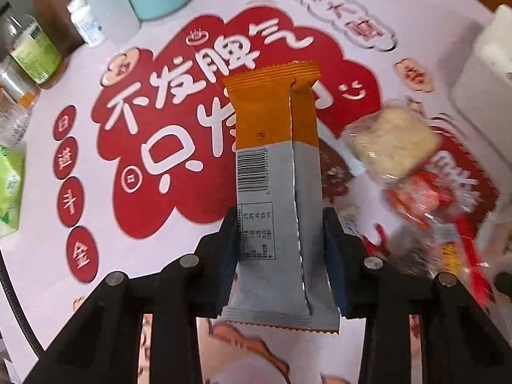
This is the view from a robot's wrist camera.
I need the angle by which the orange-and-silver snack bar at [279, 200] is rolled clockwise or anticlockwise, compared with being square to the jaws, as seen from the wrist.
Anticlockwise by 2°
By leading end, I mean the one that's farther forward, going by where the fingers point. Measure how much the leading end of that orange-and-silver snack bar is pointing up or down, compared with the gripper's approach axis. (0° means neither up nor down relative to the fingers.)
Up by 56°
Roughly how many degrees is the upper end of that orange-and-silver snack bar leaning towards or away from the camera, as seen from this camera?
Away from the camera by 10°
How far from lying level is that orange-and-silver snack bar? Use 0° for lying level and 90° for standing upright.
7°
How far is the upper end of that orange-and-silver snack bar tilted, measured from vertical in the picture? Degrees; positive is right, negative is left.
-2
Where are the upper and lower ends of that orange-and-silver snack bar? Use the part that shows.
[275, 62] and [283, 336]
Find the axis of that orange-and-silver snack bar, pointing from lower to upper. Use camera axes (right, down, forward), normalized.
(0.00, -0.99, 0.17)
